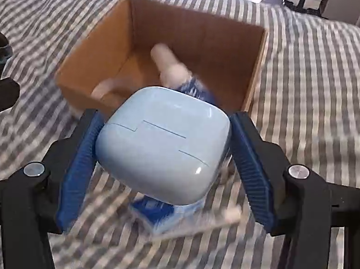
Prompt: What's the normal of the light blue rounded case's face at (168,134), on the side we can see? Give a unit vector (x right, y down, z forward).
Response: [0.09, -0.54, -0.84]

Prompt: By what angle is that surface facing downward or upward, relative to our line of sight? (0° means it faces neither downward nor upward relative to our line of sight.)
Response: 32° upward

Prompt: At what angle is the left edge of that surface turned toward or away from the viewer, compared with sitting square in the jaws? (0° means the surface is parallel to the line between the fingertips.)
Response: 3° toward the viewer

